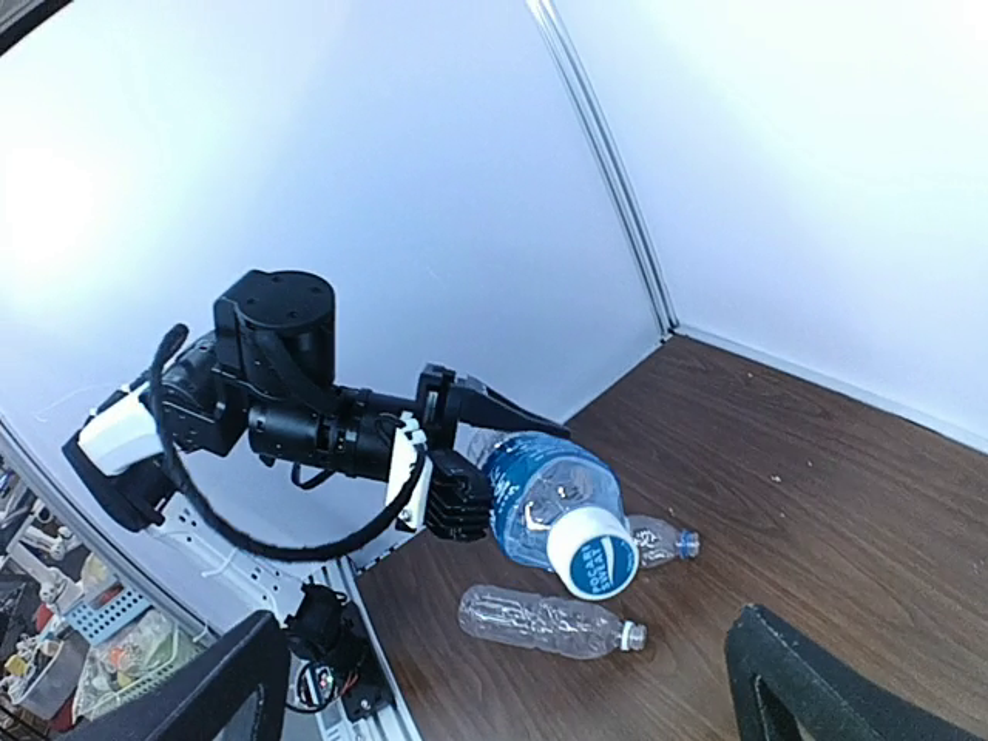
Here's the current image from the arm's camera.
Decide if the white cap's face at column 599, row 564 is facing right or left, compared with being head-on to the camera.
right

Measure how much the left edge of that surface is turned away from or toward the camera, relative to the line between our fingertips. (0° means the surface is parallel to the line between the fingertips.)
toward the camera by 7 deg

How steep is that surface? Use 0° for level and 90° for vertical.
61 deg

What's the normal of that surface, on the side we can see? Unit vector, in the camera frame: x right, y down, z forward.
(0.10, -0.06, -0.99)

